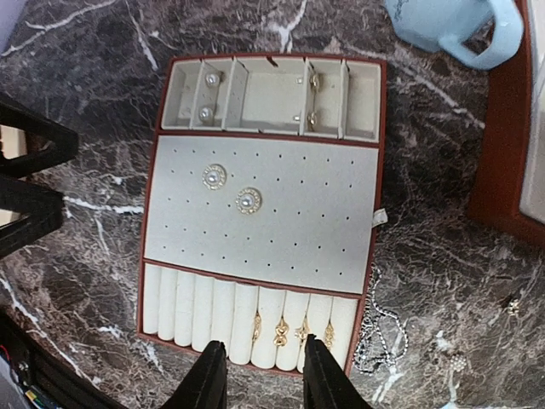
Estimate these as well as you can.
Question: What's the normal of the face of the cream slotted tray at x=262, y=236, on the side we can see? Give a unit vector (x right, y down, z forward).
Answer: x=-0.18, y=-0.04, z=-0.98

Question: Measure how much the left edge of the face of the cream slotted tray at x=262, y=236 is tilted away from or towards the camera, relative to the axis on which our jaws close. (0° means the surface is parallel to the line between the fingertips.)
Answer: 12° away from the camera.

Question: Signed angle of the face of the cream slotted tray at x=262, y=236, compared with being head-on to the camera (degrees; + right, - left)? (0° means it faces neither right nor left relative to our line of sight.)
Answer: -12

